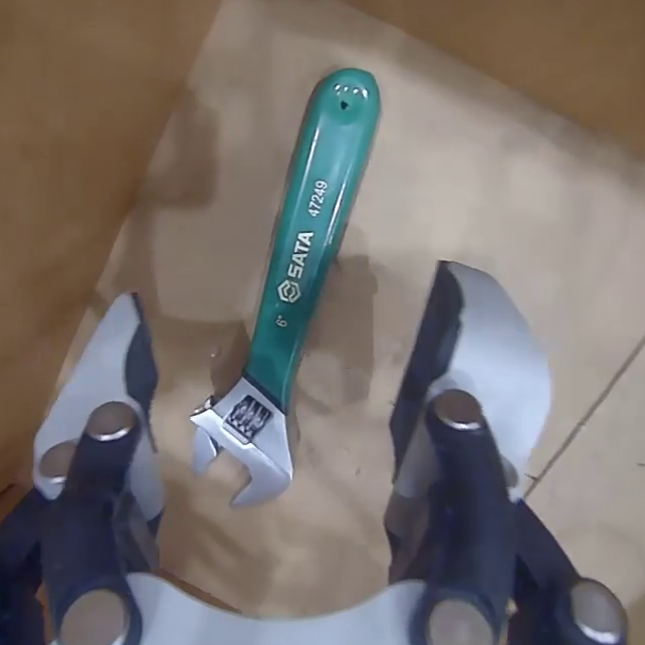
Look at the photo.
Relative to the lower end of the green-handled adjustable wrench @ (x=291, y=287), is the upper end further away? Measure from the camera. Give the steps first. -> Ends: upper (x=356, y=69); lower (x=227, y=503)
Axis, lower to upper (right, down, forward): [0.29, -0.92, -0.24]
Result: nope
